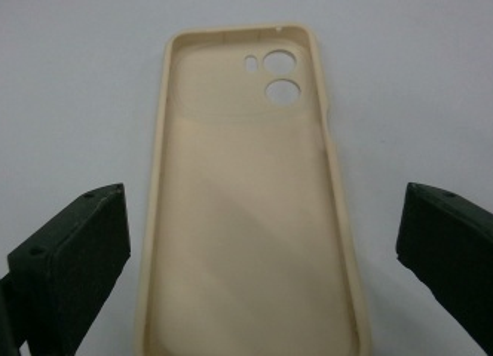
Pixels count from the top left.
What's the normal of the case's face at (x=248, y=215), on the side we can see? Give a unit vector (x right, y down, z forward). [-0.02, -0.45, -0.89]
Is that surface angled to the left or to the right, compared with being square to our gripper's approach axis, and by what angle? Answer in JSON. {"direction": "left", "degrees": 5}
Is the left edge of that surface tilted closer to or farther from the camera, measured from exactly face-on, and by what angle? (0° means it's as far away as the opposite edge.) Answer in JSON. {"direction": "farther", "degrees": 1}
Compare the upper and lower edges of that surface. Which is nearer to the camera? The lower edge.
